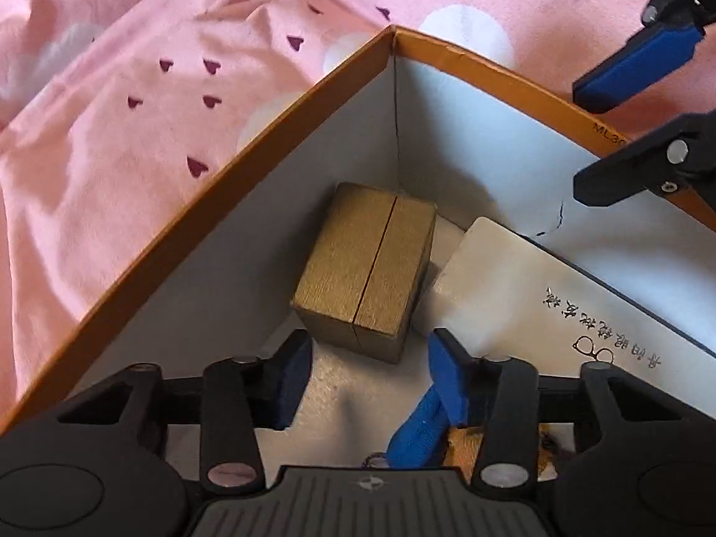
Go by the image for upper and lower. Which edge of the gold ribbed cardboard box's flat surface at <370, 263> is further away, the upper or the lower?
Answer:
the upper edge
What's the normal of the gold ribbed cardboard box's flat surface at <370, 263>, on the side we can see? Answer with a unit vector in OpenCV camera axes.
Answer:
x=-0.05, y=-0.39, z=-0.92
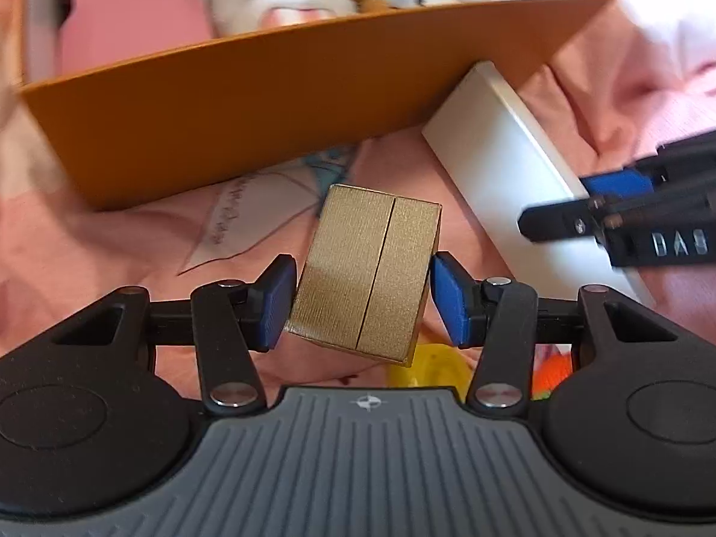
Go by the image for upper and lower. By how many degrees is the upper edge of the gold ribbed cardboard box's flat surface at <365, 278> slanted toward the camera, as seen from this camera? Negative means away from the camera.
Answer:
-18
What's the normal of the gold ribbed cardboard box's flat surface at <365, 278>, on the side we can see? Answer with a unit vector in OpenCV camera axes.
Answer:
x=-0.09, y=-0.33, z=-0.94
